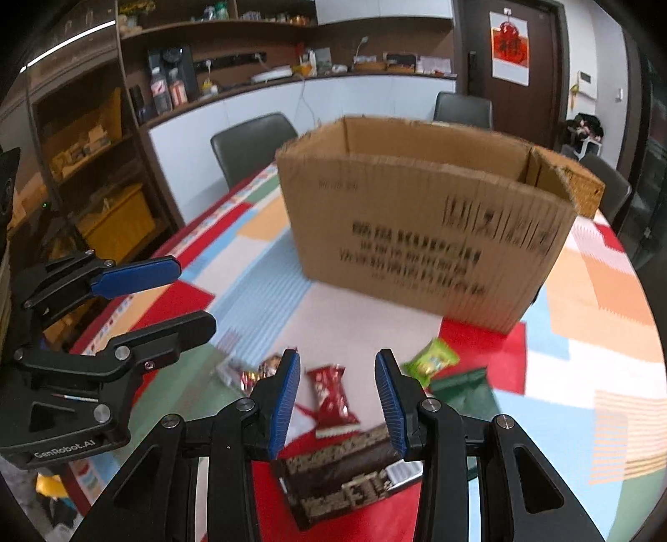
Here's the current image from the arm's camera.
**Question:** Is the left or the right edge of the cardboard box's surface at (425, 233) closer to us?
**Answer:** right

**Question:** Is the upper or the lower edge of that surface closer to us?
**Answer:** upper

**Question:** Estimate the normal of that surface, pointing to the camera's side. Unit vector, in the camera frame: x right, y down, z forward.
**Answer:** (-0.44, 0.68, -0.58)

